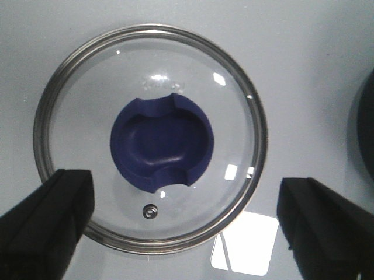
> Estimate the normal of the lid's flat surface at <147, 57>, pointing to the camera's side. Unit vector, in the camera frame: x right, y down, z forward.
x=0.15, y=0.03, z=-0.99
